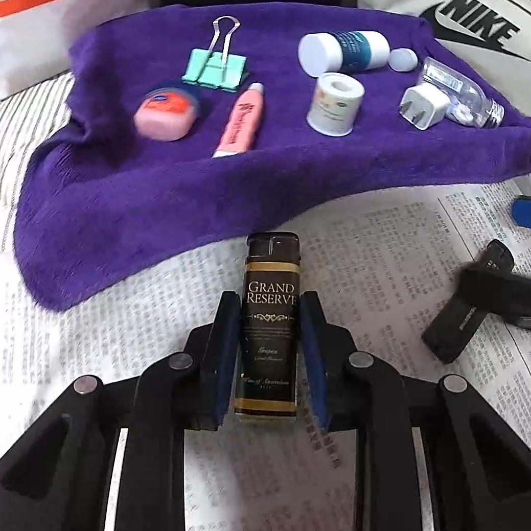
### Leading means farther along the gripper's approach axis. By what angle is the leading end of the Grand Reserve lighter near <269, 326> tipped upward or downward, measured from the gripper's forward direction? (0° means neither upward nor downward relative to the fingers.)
43 degrees upward

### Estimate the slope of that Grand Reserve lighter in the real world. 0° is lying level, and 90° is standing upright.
3 degrees

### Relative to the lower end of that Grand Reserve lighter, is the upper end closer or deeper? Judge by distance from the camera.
Deeper

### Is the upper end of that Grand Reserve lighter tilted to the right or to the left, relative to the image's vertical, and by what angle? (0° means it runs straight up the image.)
1 degree to the right

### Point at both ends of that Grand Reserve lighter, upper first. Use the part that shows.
<270, 231> and <267, 420>

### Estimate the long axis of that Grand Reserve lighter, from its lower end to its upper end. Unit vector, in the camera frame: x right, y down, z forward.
x=0.02, y=-0.92, z=0.39

